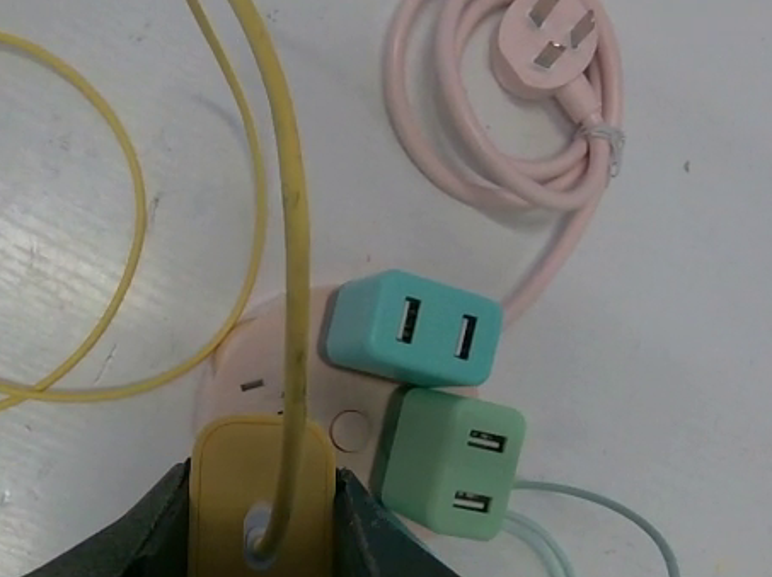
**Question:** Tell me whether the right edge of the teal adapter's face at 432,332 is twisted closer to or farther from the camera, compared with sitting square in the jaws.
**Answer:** Farther

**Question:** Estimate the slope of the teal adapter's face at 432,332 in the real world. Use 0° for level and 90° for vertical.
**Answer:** 4 deg

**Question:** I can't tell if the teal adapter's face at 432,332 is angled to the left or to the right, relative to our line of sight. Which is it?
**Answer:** Right

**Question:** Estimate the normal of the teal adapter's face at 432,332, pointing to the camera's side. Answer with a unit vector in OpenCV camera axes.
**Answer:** (0.39, -0.14, -0.91)

